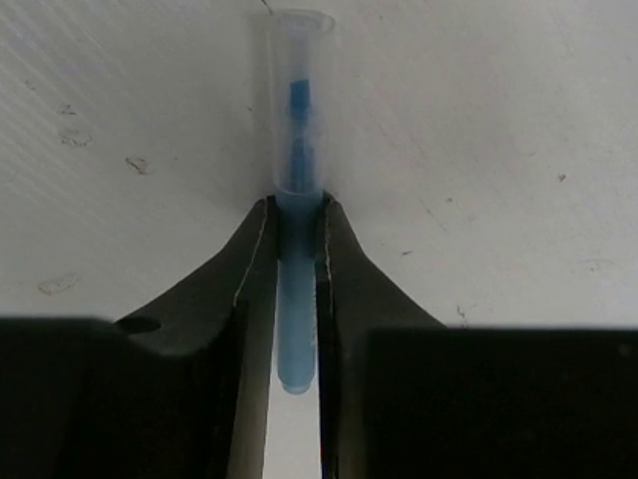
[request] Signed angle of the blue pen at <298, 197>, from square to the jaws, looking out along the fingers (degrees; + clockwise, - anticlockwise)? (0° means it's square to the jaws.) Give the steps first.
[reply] Ends: upper <302, 11>; lower <294, 392>
Axis, lower to upper (right, down, forward): [0.03, -0.77, -0.63]
Fingers: [0.01, -0.86, 0.50]
Result: 2
